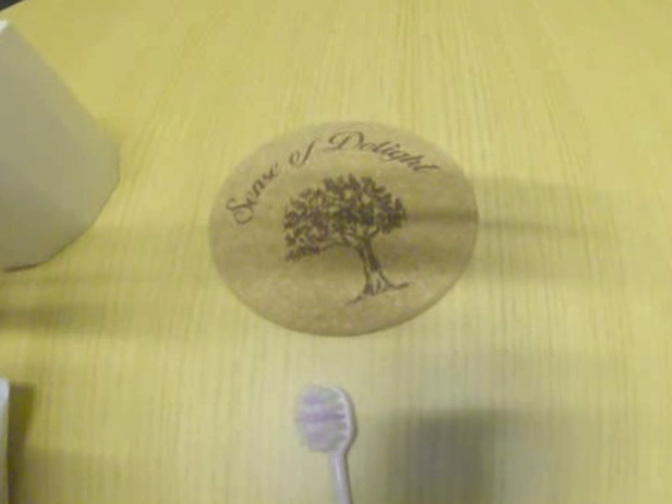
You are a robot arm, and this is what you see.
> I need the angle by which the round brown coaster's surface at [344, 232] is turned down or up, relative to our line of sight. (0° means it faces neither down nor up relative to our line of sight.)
Up by 31 degrees
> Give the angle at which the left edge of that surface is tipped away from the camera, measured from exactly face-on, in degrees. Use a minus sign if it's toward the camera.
3
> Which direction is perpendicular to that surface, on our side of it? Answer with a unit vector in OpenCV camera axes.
[-0.07, -0.47, -0.88]
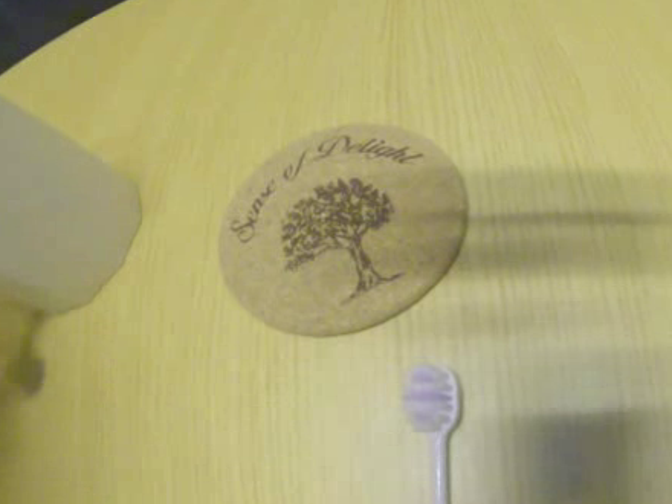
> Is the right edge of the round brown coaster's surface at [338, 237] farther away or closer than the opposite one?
Closer
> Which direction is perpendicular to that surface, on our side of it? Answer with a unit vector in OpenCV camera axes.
[-0.30, -0.46, -0.84]
